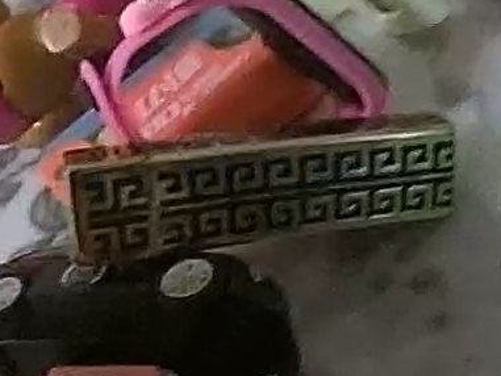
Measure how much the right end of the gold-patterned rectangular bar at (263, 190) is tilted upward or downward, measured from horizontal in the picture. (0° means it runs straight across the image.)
9 deg upward.
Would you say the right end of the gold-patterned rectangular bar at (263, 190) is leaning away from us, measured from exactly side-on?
Yes.
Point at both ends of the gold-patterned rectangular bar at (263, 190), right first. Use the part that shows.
(459, 164) and (69, 223)
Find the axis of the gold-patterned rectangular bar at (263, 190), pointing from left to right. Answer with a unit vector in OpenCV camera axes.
[0.96, -0.14, 0.23]
